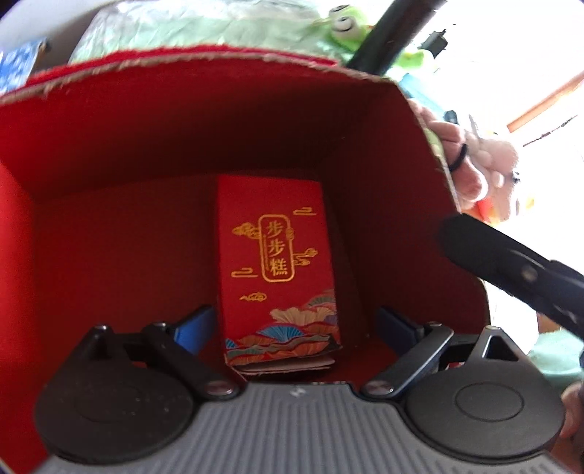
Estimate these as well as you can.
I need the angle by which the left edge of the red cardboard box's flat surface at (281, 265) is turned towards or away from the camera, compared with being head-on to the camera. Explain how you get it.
Normal (right, down, forward): (0.32, -0.24, -0.92)
Result: Towards by 16 deg.
